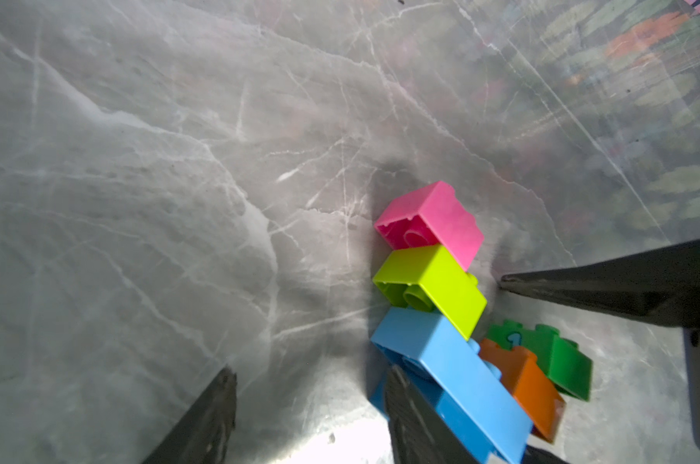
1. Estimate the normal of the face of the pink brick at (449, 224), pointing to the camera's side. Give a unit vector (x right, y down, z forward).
(0.42, -0.22, -0.88)
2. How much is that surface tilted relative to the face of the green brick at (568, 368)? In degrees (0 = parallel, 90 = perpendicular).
3°.
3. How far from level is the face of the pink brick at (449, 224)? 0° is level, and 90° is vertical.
5°.
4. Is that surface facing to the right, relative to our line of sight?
Yes.
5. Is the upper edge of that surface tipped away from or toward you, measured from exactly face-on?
Away.
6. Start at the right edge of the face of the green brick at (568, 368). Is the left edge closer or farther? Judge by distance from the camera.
Closer.
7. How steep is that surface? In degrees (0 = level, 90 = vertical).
4°.
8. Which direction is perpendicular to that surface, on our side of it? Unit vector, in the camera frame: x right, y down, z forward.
(0.47, -0.21, -0.86)
